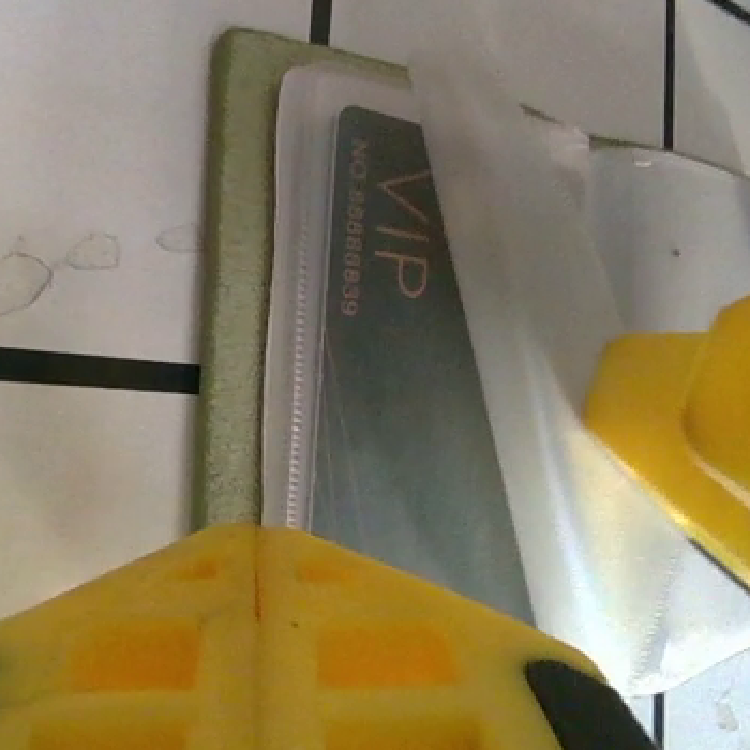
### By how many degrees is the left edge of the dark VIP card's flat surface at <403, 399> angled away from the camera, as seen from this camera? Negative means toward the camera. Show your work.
Normal (right, down, forward): (0.64, 0.05, -0.77)
Result: -42

